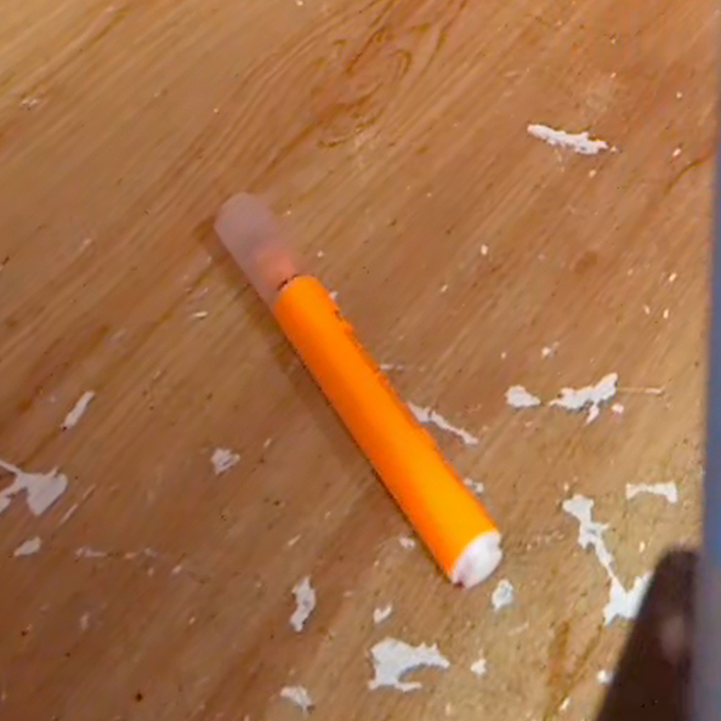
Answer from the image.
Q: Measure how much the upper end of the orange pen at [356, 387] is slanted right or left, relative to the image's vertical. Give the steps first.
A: Ends: upper [228, 199]; lower [487, 579]
Result: left by 34°
